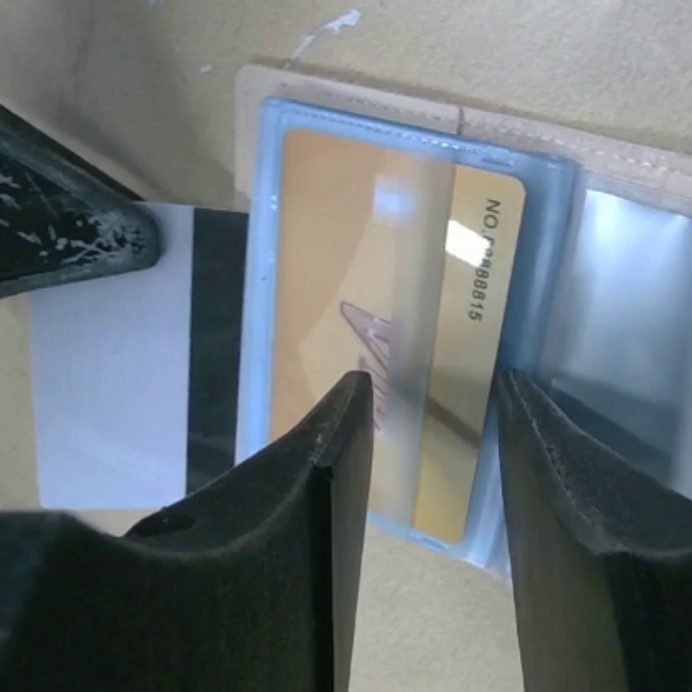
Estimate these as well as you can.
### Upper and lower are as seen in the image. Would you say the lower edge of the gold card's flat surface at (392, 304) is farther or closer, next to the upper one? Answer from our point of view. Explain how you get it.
Normal (right, down, forward): x=-0.52, y=0.31, z=-0.80
Result: Farther

